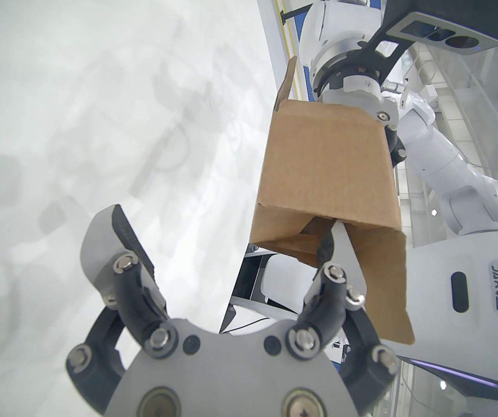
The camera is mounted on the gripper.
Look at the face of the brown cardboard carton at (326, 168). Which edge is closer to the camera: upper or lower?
lower
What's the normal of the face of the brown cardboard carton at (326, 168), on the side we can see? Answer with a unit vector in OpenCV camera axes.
(0.02, -0.47, -0.88)
